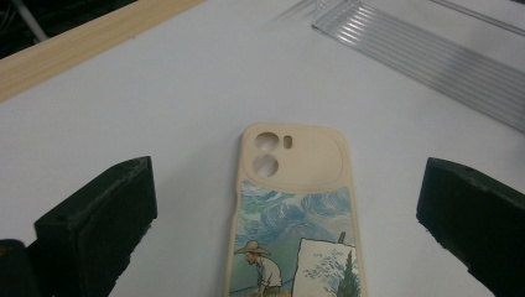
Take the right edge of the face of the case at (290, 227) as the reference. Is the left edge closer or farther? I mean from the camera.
closer
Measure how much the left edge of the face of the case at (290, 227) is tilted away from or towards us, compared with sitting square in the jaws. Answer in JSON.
{"direction": "towards", "degrees": 6}
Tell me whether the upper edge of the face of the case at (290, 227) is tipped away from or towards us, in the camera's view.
away
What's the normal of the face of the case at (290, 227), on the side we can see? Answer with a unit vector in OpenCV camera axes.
[0.10, -0.58, -0.81]
